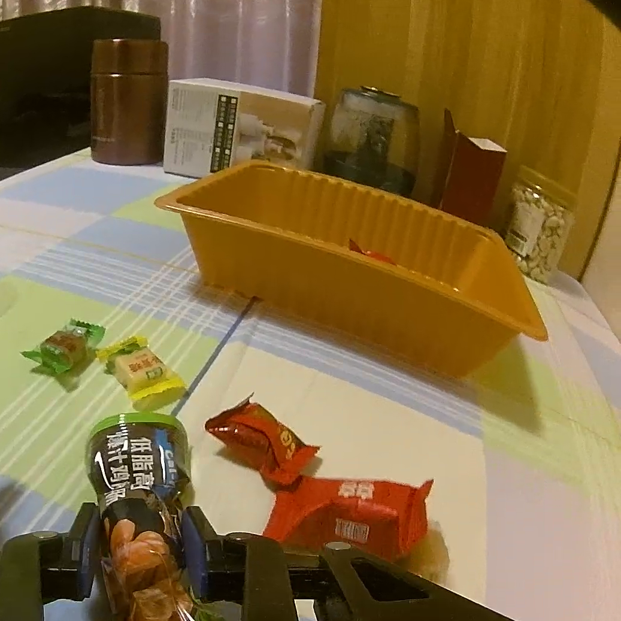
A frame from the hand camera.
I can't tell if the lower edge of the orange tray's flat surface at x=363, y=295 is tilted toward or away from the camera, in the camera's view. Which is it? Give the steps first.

Normal (right, down, forward): [-0.30, 0.65, -0.70]
Result: Away

